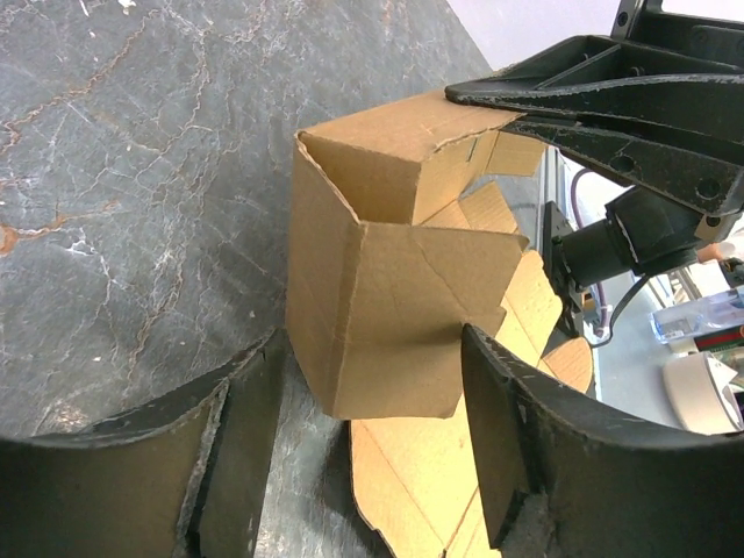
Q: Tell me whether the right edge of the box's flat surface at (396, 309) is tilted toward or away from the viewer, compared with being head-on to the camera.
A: away from the viewer
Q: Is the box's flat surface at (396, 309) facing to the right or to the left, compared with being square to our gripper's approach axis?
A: to the right
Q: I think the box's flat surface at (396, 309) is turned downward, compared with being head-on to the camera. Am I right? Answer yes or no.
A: yes
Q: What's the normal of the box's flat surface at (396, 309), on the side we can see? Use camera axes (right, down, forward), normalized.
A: x=0.19, y=0.58, z=-0.79
